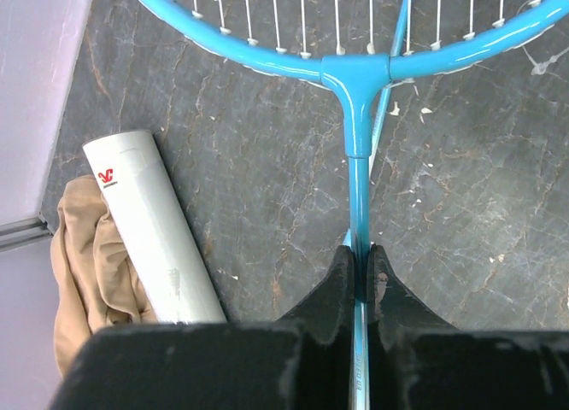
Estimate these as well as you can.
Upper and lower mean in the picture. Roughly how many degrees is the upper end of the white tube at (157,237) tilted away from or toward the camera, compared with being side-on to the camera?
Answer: 2 degrees toward
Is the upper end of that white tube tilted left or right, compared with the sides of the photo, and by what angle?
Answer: 23 degrees left
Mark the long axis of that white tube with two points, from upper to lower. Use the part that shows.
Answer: (113,134) and (199,334)
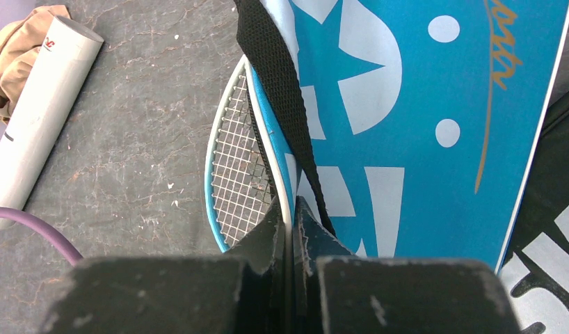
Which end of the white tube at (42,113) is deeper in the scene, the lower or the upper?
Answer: lower
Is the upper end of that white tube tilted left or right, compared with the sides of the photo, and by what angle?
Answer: 20 degrees right
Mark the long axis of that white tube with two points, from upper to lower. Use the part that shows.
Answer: (75,22) and (8,207)
